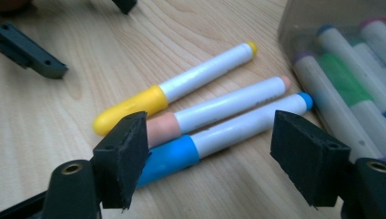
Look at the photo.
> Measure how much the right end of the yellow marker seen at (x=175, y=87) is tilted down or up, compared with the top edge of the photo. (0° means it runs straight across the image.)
Up by 25 degrees.
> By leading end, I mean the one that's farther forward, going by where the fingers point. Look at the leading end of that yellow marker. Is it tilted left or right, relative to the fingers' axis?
Right.
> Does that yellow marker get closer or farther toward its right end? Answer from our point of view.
Farther.
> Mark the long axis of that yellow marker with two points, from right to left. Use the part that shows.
(x=257, y=49) and (x=92, y=126)
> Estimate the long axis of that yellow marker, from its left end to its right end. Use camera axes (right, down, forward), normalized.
(0.82, -0.44, 0.37)
